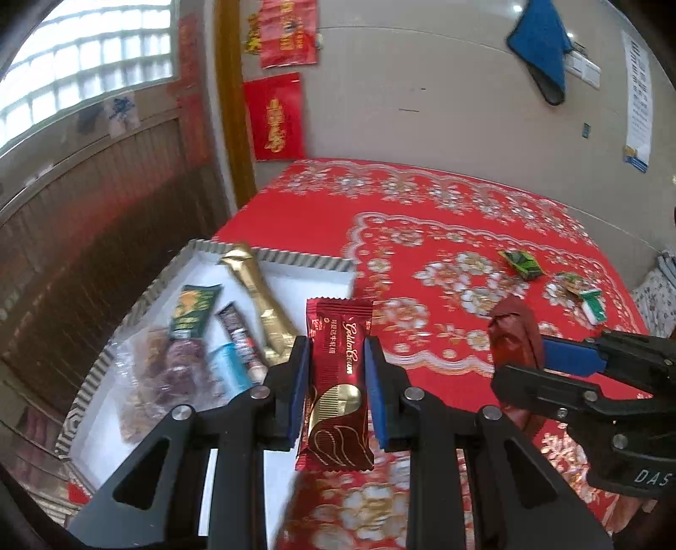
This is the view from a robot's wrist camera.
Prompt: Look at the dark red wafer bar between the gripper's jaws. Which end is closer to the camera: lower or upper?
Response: Lower.

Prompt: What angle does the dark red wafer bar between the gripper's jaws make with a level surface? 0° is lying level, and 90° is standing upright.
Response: 14°.

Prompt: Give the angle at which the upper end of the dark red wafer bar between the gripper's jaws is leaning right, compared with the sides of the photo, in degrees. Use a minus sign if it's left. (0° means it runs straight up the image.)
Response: 1

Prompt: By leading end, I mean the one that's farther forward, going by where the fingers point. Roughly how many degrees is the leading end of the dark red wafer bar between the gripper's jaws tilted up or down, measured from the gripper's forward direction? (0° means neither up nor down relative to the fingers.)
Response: 42° up.

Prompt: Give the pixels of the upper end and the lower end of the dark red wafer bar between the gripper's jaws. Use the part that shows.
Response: column 337, row 298 and column 334, row 472

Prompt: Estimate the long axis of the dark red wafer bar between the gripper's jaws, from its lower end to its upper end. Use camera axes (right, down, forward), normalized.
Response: (0.01, -0.83, 0.56)

